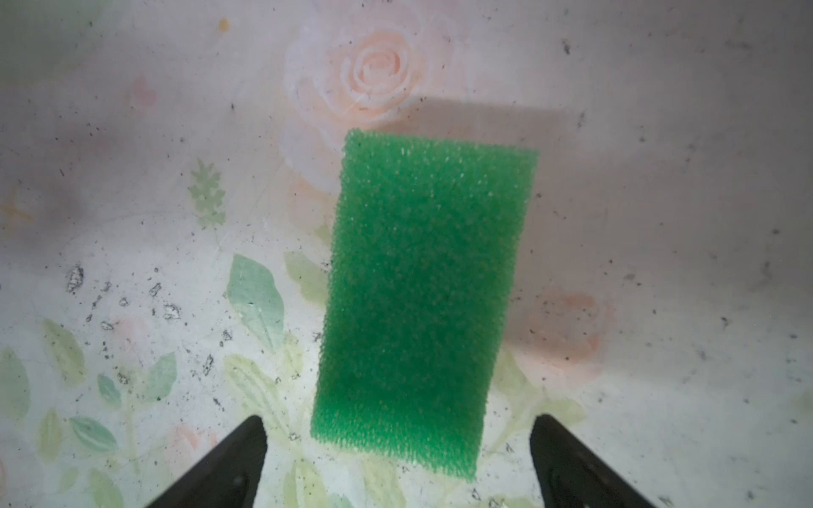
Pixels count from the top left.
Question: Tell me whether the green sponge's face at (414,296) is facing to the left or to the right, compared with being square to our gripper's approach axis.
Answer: to the left

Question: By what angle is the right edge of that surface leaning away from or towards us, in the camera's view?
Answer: towards us by 6 deg

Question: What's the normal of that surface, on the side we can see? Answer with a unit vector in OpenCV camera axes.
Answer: [-0.13, 0.02, -0.99]

